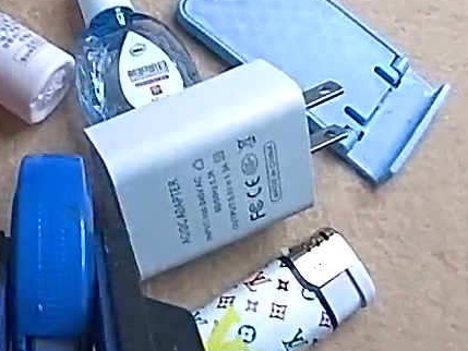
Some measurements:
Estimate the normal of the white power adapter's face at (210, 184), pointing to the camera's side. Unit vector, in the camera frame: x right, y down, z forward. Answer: [0.44, 0.46, -0.77]
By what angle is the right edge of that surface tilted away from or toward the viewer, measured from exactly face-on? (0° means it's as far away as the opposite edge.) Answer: 28° away from the viewer
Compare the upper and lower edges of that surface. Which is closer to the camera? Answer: the upper edge
